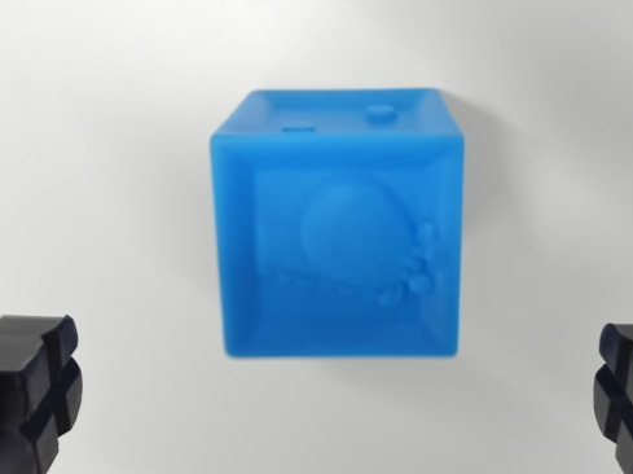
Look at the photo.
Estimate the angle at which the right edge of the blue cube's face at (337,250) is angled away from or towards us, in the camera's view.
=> 1 deg towards
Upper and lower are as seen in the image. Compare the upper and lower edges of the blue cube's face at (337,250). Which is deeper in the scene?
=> lower
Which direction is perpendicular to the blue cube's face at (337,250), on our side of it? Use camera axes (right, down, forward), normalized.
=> [-0.04, 0.36, -0.93]
